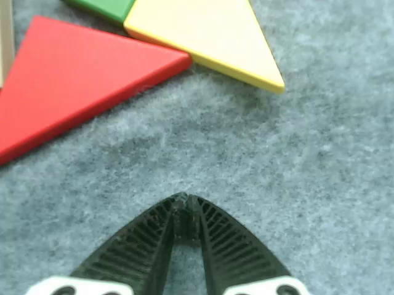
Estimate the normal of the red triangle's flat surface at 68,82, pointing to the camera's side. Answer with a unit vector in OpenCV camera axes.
x=-0.06, y=-0.03, z=-1.00
